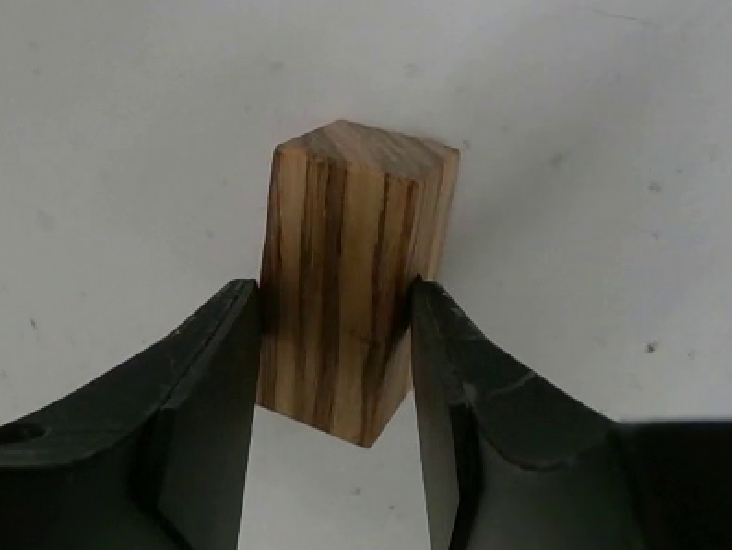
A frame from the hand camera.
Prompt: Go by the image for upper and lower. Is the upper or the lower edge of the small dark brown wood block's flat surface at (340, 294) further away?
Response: the lower edge

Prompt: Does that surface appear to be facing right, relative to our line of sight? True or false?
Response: false

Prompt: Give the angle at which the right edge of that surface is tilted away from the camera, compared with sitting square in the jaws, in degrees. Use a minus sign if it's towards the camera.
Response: -17

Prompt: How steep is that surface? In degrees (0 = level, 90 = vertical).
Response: 4 degrees

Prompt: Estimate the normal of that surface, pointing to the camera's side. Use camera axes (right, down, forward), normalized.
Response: [-0.28, 0.36, -0.89]

